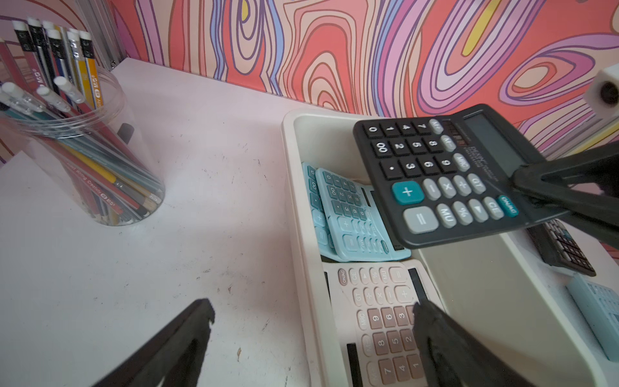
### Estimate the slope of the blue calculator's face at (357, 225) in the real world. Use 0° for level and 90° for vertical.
22 deg.

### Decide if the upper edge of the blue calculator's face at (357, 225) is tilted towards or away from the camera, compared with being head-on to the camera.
Away from the camera.

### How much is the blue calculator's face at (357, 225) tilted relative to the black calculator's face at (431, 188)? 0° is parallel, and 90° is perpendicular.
32 deg.

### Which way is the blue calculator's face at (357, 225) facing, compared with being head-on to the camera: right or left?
Right.

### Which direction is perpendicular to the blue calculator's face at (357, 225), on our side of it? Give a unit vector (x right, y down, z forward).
[0.59, -0.44, -0.68]

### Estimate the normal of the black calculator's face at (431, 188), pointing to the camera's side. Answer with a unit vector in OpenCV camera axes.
[0.07, -0.52, -0.85]

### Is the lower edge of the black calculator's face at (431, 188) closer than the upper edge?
Yes.

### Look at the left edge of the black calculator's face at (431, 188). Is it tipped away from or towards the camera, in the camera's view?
Towards the camera.

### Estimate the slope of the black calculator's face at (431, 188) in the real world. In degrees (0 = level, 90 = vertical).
11 deg.

